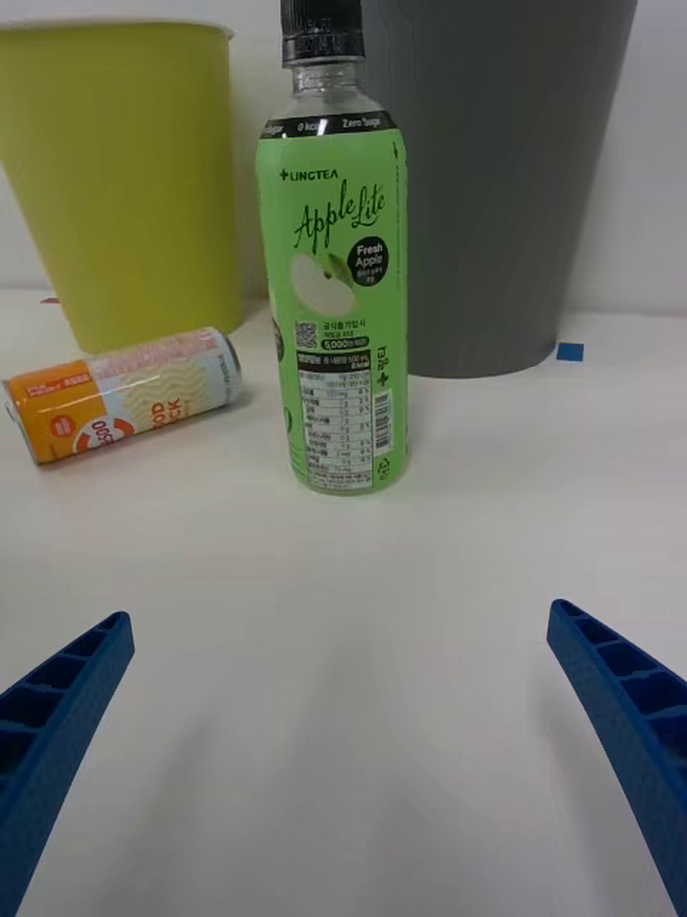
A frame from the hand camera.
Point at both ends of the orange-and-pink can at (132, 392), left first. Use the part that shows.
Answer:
(17, 433) and (236, 355)
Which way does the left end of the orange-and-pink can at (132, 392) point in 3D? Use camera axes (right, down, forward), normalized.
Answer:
x=-0.81, y=0.39, z=-0.44
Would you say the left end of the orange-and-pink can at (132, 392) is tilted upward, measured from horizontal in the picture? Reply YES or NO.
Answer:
NO
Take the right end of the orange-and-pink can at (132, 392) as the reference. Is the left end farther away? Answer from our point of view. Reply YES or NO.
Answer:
NO
